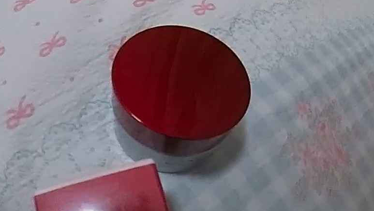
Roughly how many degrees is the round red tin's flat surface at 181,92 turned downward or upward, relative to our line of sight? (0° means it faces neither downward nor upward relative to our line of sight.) 29 deg up
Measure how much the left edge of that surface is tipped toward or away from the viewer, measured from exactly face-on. 12 deg toward
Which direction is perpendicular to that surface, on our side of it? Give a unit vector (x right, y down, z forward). [0.20, -0.44, -0.88]
